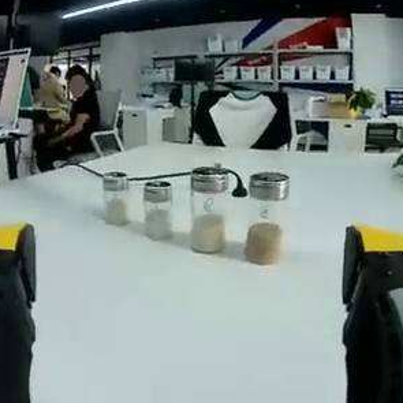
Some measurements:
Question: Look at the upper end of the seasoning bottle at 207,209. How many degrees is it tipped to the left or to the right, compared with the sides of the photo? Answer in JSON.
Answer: {"direction": "none", "degrees": 0}

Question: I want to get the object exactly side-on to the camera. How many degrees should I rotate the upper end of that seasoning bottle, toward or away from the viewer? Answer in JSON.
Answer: {"turn": "away", "degrees": 23}

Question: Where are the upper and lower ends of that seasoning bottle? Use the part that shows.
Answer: 207,166 and 207,253

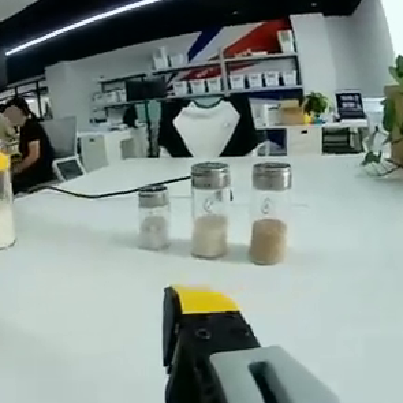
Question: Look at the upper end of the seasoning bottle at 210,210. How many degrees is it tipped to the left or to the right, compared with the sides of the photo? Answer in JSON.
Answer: {"direction": "none", "degrees": 0}

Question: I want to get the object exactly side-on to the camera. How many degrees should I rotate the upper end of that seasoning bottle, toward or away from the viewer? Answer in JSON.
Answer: {"turn": "away", "degrees": 19}

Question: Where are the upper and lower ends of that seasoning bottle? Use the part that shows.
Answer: 208,162 and 209,257

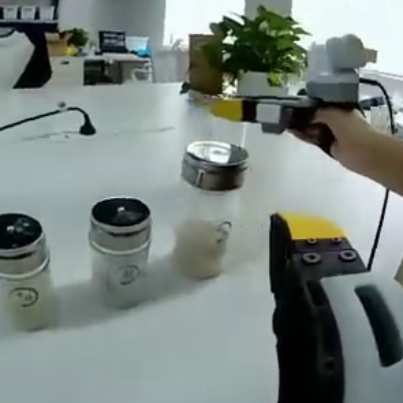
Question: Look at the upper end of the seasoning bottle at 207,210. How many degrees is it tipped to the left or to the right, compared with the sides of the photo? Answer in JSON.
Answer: {"direction": "right", "degrees": 11}

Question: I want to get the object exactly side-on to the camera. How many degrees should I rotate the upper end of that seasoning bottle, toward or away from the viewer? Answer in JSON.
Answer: {"turn": "away", "degrees": 31}

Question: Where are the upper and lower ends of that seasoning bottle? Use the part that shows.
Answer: 218,141 and 192,278

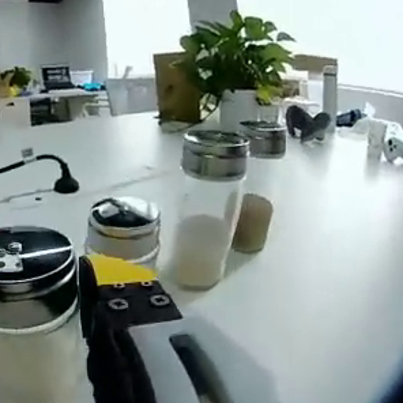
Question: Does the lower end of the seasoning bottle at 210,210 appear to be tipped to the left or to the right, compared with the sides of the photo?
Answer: Left.

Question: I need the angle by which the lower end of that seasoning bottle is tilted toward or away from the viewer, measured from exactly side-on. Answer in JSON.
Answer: {"direction": "away", "degrees": 27}

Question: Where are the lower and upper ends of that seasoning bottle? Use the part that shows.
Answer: 188,288 and 222,130

